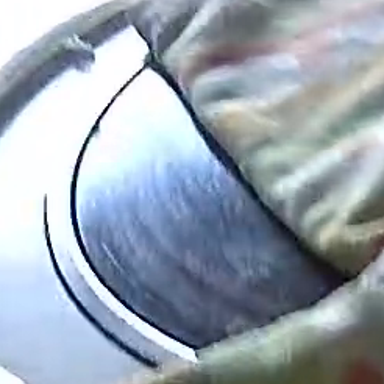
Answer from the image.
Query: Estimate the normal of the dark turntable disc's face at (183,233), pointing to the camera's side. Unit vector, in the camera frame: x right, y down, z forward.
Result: (-0.27, -0.81, -0.52)
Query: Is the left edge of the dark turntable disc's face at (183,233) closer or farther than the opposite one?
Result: farther
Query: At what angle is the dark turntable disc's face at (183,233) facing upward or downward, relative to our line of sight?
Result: up by 55 degrees
